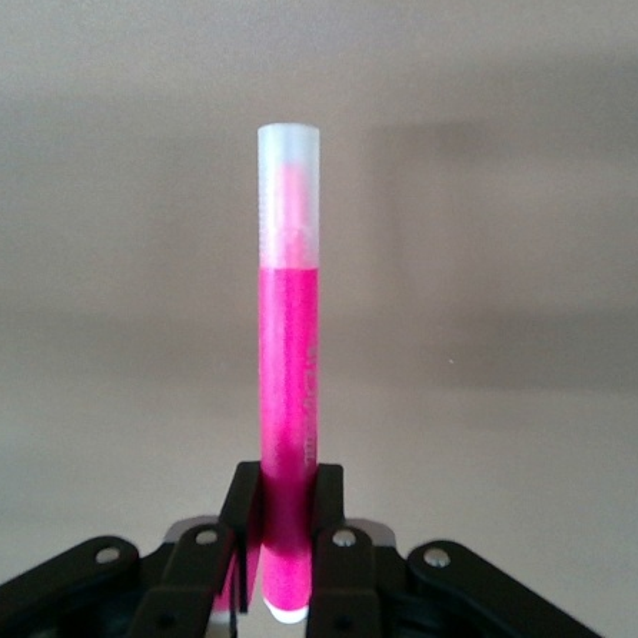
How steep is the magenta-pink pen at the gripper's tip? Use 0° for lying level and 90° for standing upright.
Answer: 22°
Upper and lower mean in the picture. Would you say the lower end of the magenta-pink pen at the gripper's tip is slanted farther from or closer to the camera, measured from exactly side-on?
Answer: Farther
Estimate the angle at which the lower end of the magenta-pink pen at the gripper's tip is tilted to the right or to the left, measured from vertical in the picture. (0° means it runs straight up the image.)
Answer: 0°
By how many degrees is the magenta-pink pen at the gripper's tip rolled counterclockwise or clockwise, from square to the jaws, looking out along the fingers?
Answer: 2° CW
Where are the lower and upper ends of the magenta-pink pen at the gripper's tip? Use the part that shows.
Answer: (287, 623) and (290, 124)
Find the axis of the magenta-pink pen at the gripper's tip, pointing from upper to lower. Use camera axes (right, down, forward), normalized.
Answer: [-0.01, 0.99, 0.13]
